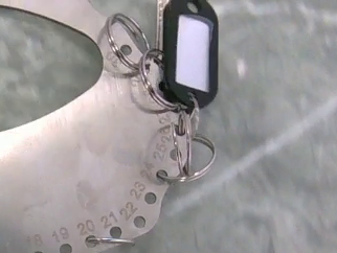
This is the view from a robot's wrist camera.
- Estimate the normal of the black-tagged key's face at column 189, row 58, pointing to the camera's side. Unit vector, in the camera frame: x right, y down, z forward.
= x=0.56, y=-0.28, z=-0.78
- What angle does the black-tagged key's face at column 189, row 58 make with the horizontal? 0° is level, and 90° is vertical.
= 10 degrees.
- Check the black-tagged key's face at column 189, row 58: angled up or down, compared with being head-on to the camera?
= Up.
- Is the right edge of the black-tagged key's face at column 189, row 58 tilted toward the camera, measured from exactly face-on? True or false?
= False.
